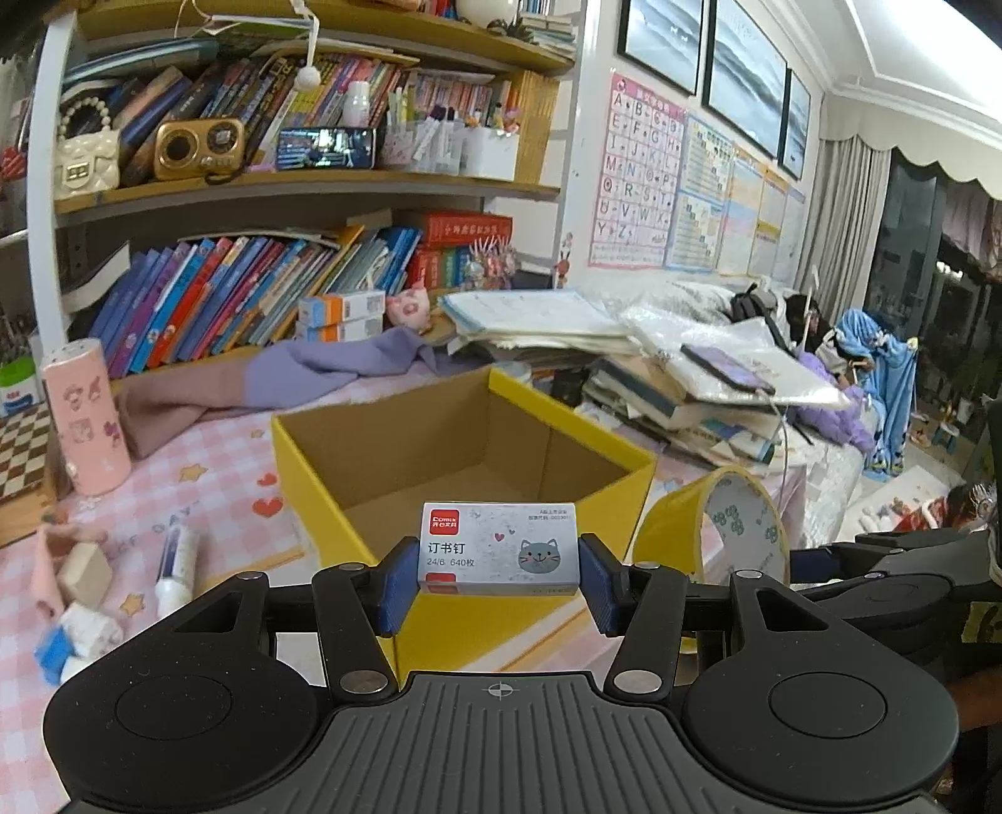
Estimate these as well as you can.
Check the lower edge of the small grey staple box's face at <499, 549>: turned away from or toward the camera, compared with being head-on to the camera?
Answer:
toward
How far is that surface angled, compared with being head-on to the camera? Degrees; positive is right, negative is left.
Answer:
1
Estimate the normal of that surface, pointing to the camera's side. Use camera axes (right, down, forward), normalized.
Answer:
x=0.02, y=-0.74, z=-0.67
